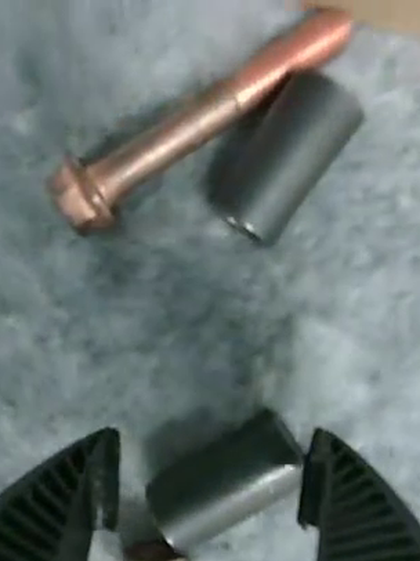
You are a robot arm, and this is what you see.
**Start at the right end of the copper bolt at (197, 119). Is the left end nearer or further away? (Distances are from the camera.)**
Nearer

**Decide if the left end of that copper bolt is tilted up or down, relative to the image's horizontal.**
Down

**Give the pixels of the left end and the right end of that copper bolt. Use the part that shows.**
(62, 213) and (348, 14)

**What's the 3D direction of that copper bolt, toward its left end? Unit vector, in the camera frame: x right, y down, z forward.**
[-0.82, 0.56, -0.08]

